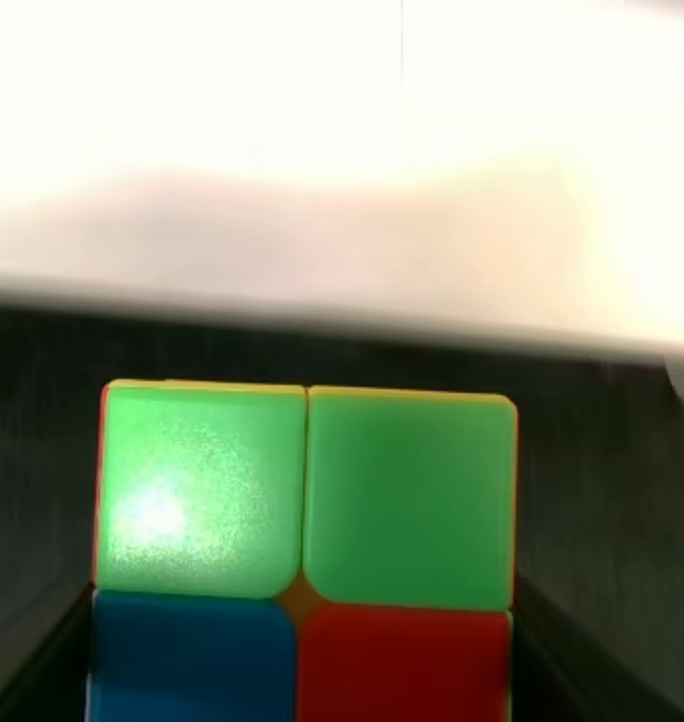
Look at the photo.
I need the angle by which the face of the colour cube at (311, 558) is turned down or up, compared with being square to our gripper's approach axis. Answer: 34° up.
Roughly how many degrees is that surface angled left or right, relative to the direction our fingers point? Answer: 2° left.
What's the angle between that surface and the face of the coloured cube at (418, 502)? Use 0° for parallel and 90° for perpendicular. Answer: 1°.
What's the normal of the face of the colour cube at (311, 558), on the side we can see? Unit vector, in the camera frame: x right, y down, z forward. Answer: (0.02, -0.12, -0.99)
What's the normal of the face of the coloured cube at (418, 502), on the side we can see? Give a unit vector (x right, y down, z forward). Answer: (0.04, -0.13, -0.99)
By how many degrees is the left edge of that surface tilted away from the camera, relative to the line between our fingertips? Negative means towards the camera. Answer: 1
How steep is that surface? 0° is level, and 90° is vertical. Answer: 18°.
